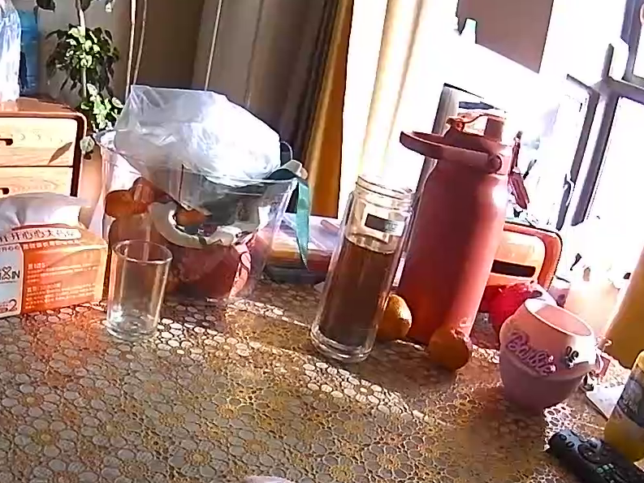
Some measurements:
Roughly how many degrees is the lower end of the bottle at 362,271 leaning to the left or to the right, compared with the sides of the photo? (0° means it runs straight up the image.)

15° left

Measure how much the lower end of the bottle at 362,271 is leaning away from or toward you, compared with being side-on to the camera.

22° away

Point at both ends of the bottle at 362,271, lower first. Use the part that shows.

338,360 and 384,183

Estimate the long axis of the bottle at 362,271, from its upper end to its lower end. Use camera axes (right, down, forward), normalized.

x=-0.21, y=0.92, z=0.34

